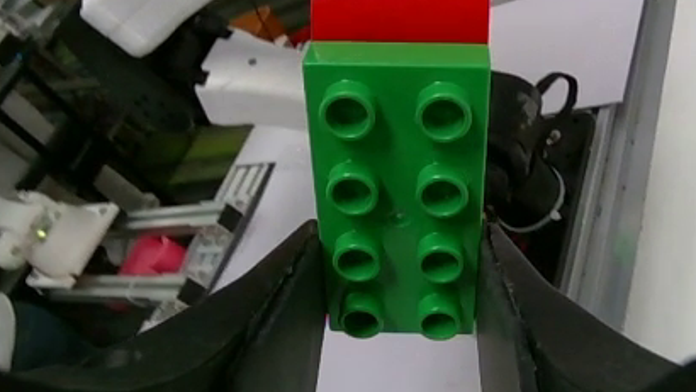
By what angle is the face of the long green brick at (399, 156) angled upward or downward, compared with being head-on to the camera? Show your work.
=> Normal (right, down, forward): x=-0.15, y=0.54, z=-0.83
Result: Down by 30 deg
